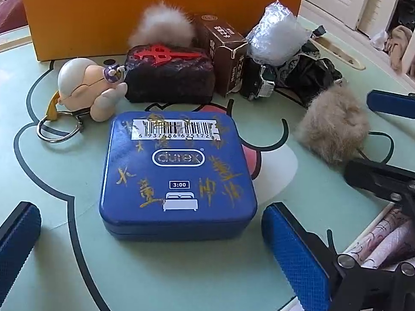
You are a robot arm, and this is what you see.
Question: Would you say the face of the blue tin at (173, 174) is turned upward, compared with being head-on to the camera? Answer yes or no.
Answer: Yes.

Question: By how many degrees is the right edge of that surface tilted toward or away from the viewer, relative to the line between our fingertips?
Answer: 0 degrees.

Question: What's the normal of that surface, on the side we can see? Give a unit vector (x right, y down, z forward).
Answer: [0.17, -0.58, -0.80]

